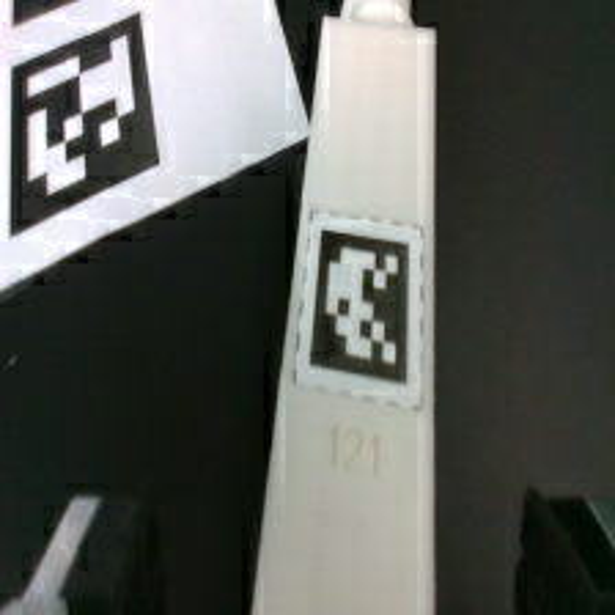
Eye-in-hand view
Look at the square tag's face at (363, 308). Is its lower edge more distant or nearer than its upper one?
nearer
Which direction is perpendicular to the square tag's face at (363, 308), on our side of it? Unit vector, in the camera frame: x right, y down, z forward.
(-0.04, -0.53, -0.84)
